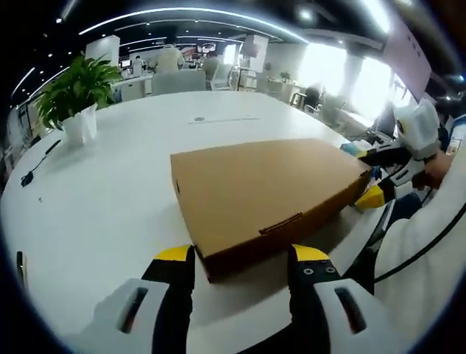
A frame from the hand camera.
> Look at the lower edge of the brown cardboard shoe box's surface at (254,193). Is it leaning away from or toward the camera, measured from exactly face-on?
toward the camera
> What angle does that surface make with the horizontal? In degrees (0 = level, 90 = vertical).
8 degrees
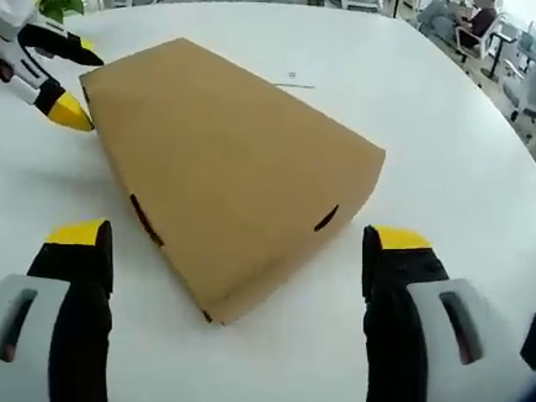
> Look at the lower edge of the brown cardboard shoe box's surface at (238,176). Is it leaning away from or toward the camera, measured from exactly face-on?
toward the camera
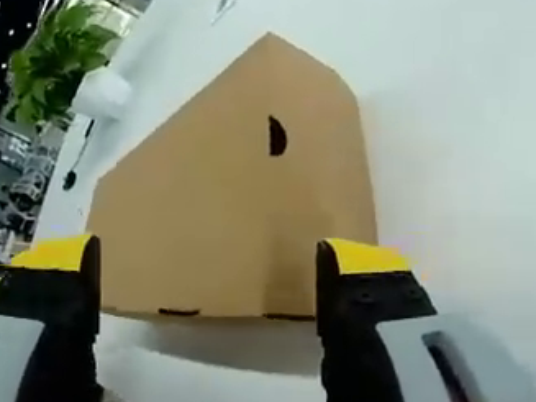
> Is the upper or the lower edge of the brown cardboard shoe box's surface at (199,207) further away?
the upper edge
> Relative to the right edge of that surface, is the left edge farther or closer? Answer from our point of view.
farther
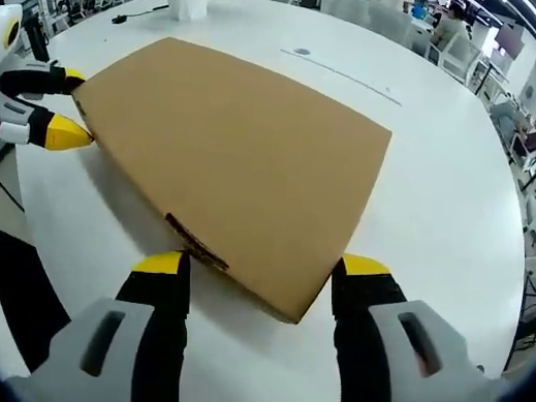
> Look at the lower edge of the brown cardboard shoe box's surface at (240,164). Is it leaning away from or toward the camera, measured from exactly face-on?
toward the camera
